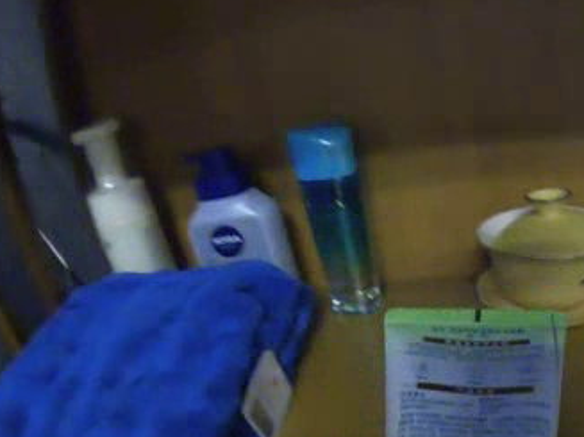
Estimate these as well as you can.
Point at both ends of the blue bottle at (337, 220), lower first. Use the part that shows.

(362, 314) and (314, 126)

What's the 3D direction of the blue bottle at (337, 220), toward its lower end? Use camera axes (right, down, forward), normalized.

x=0.25, y=0.92, z=0.31

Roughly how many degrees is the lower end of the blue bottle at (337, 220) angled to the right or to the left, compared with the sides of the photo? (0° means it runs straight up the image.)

14 deg right

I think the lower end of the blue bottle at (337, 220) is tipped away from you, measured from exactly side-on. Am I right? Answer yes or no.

Yes

